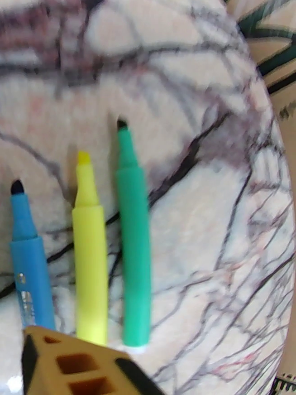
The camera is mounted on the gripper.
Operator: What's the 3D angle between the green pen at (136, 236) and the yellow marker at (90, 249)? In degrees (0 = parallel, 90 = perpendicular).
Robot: 1°
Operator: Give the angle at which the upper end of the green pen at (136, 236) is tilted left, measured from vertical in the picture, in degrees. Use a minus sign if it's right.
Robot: 3
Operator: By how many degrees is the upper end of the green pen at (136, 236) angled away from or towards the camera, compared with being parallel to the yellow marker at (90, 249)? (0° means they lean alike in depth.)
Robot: 1° towards the camera
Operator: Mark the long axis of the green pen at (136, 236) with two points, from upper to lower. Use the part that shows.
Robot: (120, 117) and (134, 352)
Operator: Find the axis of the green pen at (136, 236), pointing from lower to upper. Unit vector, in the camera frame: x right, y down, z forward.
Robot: [-0.13, -0.99, 0.05]
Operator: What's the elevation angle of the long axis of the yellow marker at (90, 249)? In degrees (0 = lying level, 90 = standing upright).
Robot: 3°
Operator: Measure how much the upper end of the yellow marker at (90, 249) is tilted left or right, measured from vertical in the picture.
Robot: 3° left
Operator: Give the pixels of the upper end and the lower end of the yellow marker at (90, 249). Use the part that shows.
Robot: (81, 151) and (90, 346)
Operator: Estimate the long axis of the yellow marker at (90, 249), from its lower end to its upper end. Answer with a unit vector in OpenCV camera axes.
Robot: [-0.13, -0.99, 0.08]
